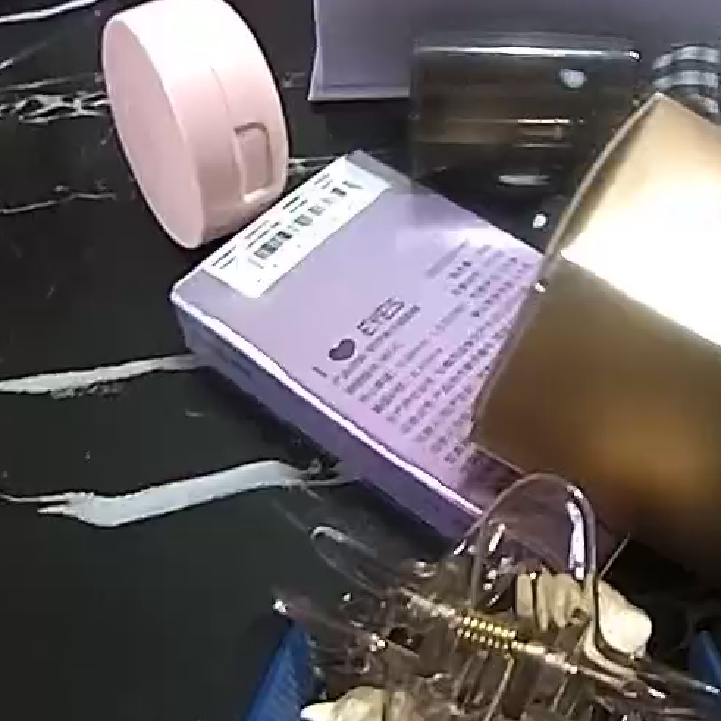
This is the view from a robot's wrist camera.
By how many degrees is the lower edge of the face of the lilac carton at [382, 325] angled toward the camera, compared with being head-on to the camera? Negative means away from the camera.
39
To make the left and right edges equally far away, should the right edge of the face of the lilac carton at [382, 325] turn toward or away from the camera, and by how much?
turn it away from the camera by 4°
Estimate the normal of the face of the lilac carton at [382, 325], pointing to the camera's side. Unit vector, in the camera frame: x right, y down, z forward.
(-0.08, -0.60, -0.80)
